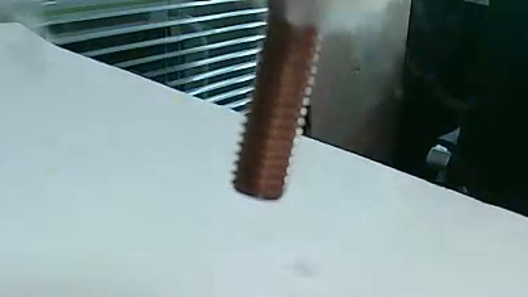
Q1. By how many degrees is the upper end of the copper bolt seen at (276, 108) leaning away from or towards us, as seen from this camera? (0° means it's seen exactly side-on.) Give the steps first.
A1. Ends: upper (297, 9); lower (258, 197)
Axis, lower to upper (right, down, forward): x=0.21, y=-0.97, z=-0.12
Result: 4° towards

